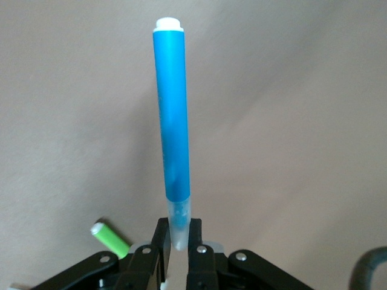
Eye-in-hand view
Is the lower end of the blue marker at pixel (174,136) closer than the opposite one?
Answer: no
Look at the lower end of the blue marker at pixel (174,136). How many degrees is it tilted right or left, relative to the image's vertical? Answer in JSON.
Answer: {"direction": "right", "degrees": 4}
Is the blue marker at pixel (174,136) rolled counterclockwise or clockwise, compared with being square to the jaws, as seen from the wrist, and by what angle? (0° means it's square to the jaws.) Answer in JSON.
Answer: {"direction": "counterclockwise", "degrees": 2}
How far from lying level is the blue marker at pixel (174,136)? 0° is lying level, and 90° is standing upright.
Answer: 4 deg
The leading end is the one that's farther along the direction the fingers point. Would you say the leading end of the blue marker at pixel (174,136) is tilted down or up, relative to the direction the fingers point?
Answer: down
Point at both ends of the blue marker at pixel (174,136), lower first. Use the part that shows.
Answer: (183,249) and (166,17)
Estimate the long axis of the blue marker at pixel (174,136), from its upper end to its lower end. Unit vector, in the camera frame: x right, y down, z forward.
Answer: x=0.04, y=0.92, z=0.38
